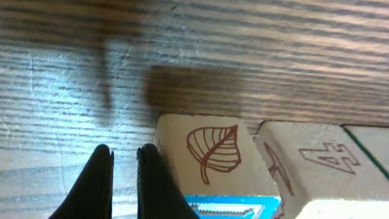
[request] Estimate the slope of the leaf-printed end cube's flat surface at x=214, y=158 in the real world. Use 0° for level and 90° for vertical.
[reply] 89°
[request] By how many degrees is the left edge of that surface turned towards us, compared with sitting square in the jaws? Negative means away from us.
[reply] 1
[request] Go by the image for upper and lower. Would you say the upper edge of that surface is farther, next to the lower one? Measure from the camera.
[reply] yep
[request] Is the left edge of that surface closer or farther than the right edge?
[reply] closer
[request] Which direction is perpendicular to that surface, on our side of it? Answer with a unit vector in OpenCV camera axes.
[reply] (0.16, -0.75, -0.64)
